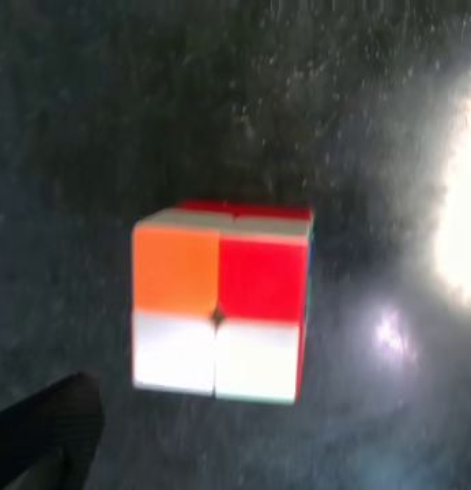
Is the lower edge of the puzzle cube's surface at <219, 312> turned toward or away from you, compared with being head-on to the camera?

away

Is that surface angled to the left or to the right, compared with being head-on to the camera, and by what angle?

left by 14 degrees

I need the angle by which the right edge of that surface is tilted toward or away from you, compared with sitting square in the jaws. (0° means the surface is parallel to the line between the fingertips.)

toward by 1 degree

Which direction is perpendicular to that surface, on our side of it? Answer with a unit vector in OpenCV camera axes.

x=-0.20, y=0.23, z=-0.95

